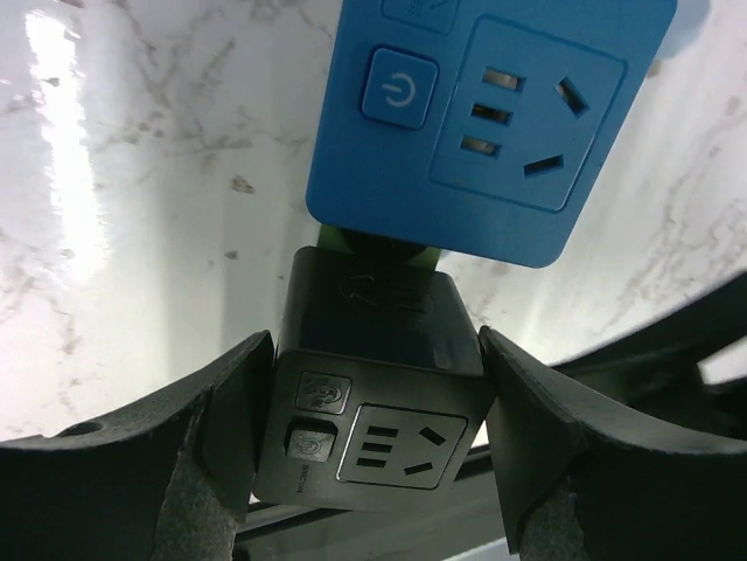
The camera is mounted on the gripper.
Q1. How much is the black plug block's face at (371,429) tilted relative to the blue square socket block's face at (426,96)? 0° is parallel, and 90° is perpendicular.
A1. 3°

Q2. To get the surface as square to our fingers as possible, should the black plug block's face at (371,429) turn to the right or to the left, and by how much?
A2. Turn it 5° to the left

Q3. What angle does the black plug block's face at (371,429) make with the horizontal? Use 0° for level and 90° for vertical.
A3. 19°

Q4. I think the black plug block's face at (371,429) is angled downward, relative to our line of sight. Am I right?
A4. Yep

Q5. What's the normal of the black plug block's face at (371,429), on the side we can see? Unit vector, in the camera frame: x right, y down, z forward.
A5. (0.07, 0.45, -0.89)

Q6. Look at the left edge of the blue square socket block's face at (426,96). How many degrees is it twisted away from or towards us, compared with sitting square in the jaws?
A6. 3° towards us

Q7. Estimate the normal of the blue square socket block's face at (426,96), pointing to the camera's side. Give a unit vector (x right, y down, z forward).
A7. (0.04, 0.49, -0.87)

